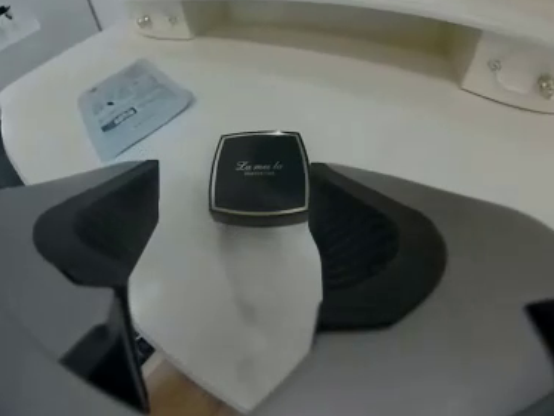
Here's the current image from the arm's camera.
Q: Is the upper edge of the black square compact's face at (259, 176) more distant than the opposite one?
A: Yes.
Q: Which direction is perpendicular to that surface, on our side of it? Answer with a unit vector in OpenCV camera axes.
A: x=0.01, y=-0.35, z=-0.94
